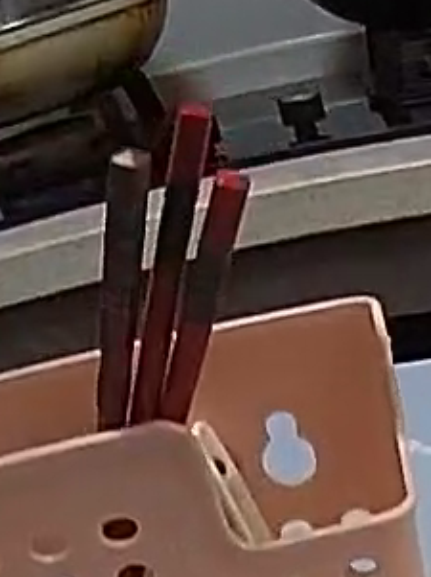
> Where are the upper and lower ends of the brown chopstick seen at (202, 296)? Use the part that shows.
(234, 170) and (169, 422)
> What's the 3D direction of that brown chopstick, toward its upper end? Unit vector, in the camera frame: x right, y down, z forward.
(0.21, -0.79, -0.58)
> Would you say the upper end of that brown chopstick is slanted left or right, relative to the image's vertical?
Right.
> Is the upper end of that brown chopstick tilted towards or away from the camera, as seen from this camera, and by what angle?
Towards the camera by 36°.
